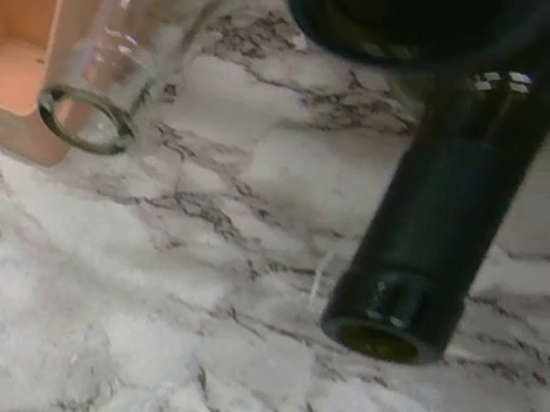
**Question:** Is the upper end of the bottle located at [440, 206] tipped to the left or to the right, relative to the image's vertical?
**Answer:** Right.

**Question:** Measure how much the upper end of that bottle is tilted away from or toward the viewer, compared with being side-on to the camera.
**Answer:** 32 degrees away.

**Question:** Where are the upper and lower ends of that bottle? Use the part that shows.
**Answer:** [512, 29] and [379, 359]

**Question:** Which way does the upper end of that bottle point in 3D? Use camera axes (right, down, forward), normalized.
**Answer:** [0.29, -0.83, 0.48]

